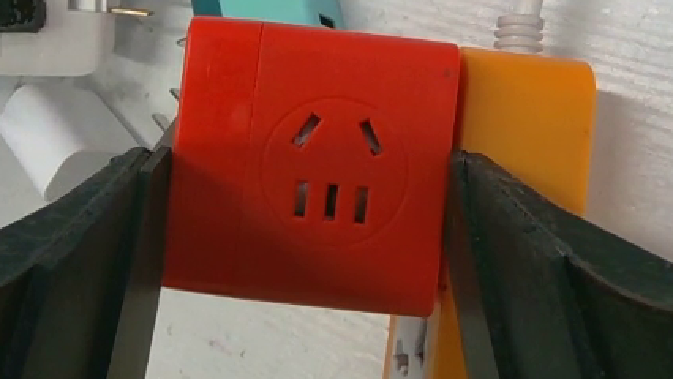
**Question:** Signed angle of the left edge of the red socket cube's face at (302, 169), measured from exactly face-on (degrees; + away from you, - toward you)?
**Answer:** 0

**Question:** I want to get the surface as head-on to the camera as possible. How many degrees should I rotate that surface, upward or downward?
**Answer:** Turn it upward by 5 degrees

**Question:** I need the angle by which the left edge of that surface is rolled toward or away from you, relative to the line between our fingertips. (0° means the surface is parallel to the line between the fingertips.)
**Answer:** Toward me by 1 degree

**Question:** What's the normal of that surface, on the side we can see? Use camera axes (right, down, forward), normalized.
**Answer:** [0.05, 0.11, -0.99]

